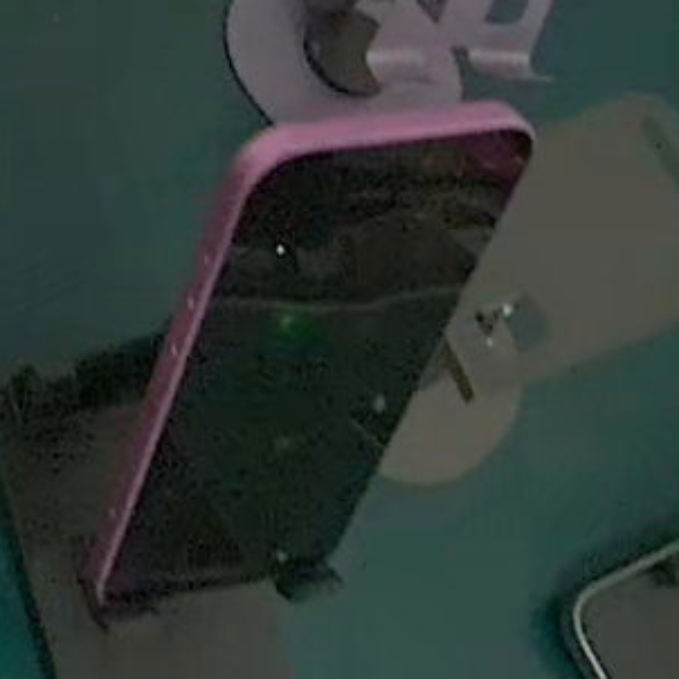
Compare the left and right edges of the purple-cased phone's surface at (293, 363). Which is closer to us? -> left
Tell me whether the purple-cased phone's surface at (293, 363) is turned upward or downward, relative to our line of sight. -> down
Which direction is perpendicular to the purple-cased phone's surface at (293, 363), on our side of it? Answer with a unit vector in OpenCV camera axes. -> (0.49, 0.69, -0.54)
